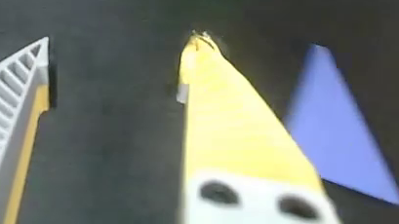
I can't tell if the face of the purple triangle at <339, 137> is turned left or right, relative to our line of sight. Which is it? Right
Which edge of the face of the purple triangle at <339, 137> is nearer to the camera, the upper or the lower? The upper edge
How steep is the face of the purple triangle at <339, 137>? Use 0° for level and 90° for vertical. 6 degrees
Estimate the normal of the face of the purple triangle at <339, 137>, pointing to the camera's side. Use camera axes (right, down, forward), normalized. [0.23, 0.23, -0.95]
